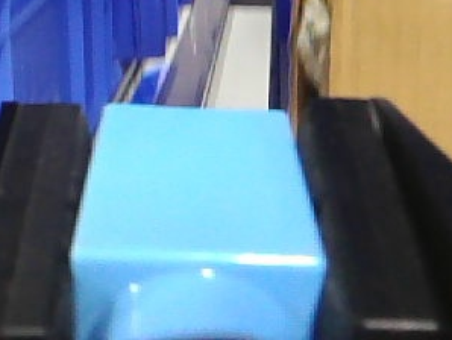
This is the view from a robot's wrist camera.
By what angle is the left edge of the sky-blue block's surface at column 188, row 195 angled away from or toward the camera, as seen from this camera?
7 degrees toward.
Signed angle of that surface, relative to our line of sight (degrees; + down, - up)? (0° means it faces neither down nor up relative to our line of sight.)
-53
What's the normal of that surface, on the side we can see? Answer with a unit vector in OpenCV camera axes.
(0.09, -0.82, -0.57)
